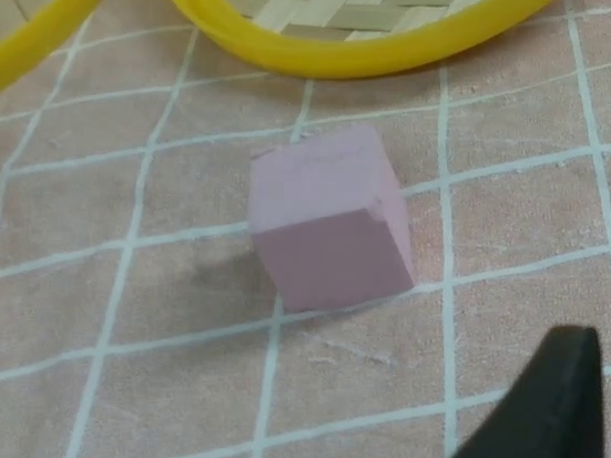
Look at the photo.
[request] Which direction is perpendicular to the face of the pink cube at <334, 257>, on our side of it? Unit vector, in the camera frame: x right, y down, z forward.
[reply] (-0.02, 0.71, -0.71)
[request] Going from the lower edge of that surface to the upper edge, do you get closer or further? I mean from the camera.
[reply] closer
